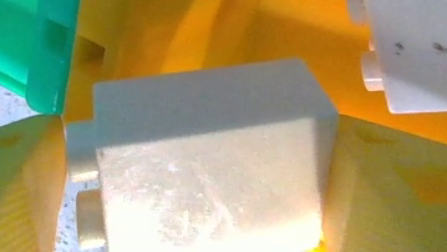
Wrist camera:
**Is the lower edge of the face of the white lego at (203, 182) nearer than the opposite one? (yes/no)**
no

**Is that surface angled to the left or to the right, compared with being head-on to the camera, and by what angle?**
to the right by 7°

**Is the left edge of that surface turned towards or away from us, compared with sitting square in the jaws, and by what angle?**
towards us by 3°

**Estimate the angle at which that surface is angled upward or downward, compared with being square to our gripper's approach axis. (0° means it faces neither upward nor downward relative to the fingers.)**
upward by 7°

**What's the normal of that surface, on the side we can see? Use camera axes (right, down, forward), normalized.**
x=0.13, y=0.62, z=-0.77

